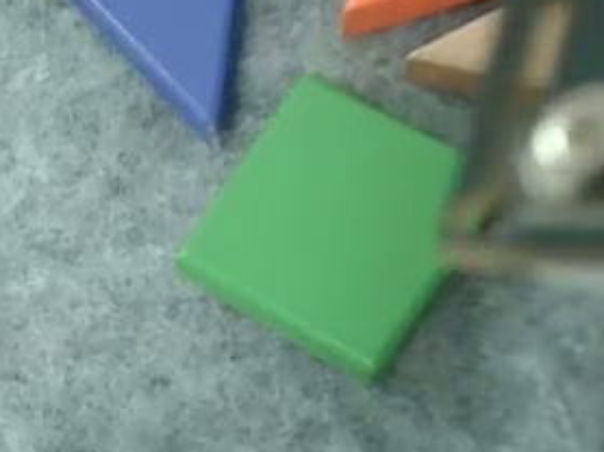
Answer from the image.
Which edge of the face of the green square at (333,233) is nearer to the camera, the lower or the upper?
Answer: The lower edge.
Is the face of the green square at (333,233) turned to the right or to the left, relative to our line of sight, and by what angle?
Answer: To the left by 1°.
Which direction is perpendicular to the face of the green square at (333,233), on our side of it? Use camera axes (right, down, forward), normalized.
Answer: (-0.04, -0.40, -0.92)
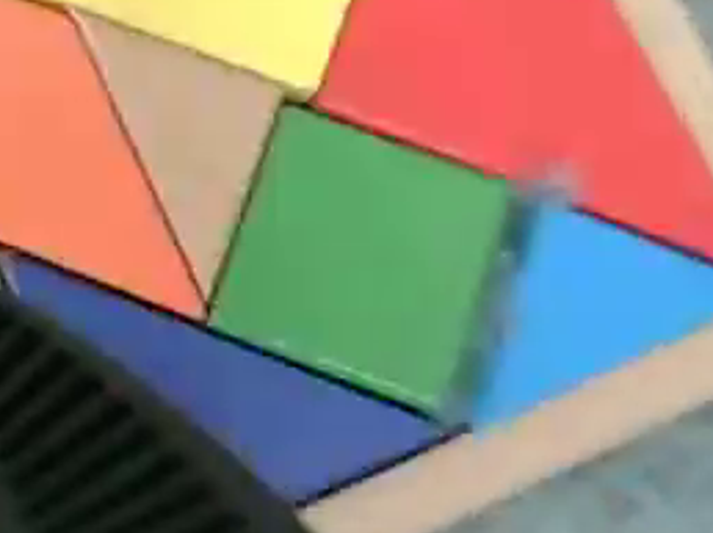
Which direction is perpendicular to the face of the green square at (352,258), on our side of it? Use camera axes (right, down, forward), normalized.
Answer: (0.24, -0.13, -0.96)
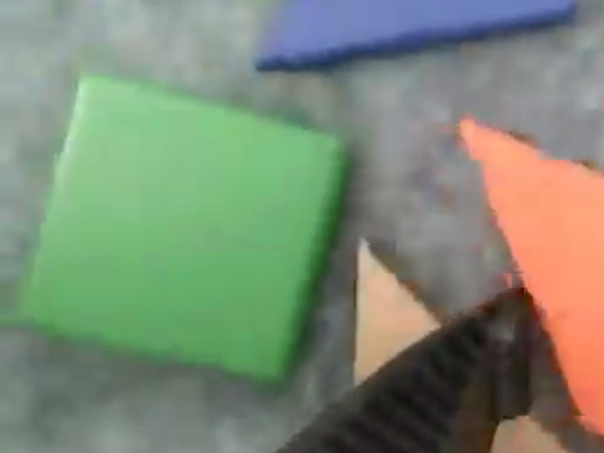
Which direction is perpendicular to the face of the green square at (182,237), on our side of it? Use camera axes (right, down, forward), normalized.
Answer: (-0.16, 0.11, -0.98)
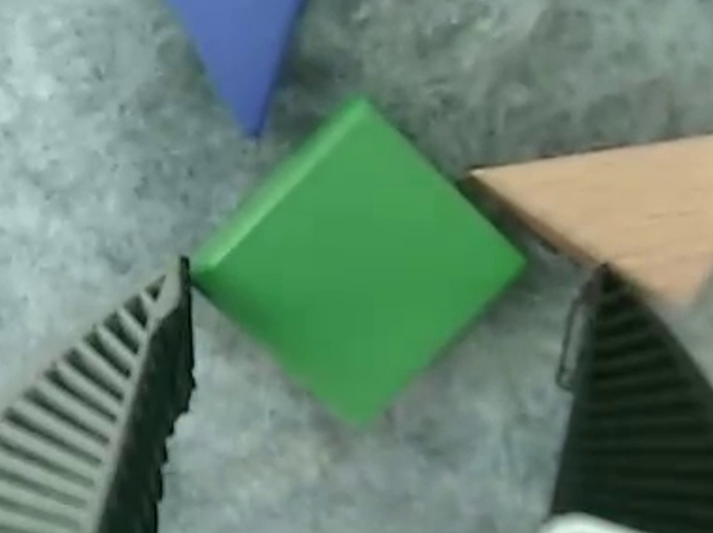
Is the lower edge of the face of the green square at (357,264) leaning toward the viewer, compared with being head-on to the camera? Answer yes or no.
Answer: No.
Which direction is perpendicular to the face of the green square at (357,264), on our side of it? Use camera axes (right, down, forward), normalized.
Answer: (0.14, 0.30, -0.95)
